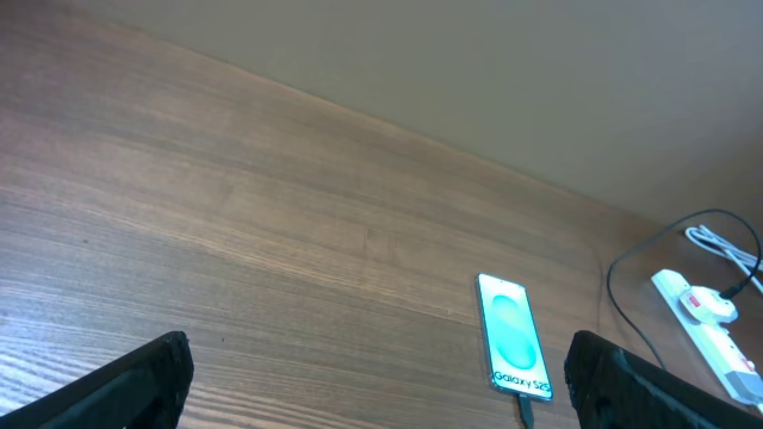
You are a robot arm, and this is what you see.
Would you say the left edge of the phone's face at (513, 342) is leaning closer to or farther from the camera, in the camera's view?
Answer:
Closer.
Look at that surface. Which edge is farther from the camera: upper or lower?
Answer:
Upper.
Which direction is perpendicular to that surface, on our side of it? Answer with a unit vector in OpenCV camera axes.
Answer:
[0.34, -0.69, -0.63]
